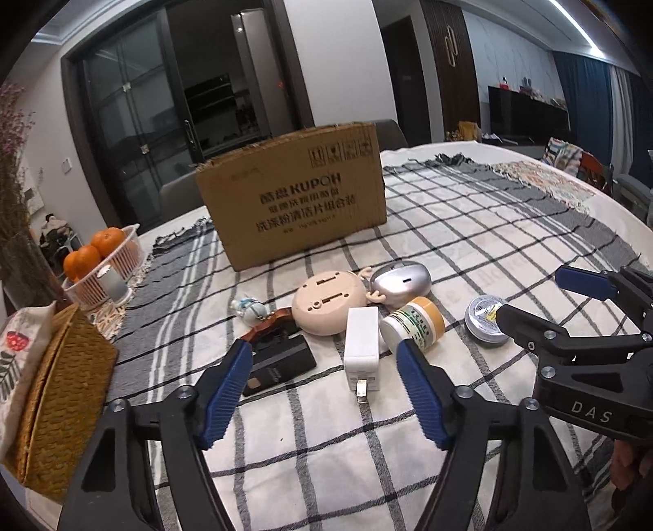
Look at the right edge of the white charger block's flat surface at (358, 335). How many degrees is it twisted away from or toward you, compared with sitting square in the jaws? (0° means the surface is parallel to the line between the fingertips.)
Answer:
toward by 11°
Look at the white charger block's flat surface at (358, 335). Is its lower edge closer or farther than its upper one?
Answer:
closer
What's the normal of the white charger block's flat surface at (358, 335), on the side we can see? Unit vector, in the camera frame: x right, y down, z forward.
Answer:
(-0.18, -0.80, -0.58)
